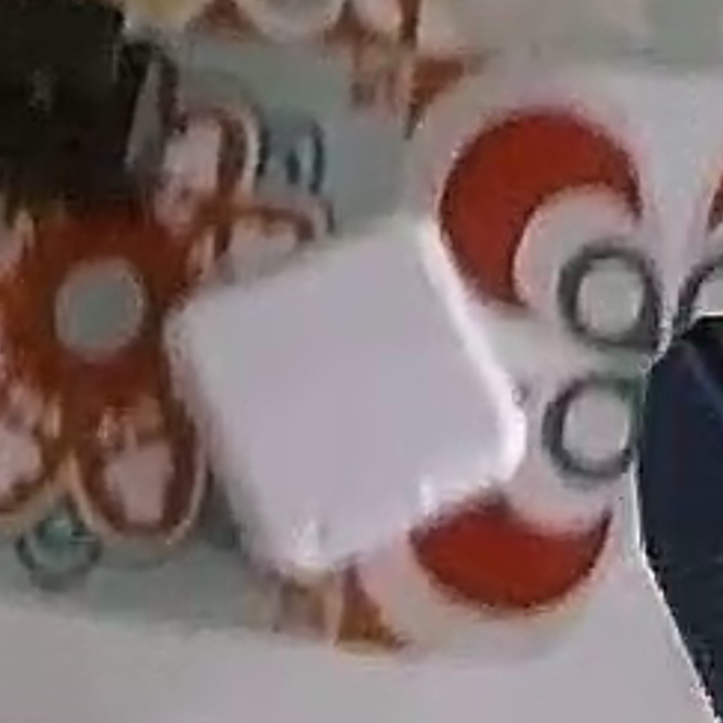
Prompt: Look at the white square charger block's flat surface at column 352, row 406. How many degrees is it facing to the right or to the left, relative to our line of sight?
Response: 1° left.

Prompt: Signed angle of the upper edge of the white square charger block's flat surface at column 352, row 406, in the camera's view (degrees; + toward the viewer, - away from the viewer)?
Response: -10

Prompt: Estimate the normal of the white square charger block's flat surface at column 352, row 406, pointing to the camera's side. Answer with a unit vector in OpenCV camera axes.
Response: x=-0.01, y=-0.20, z=-0.98

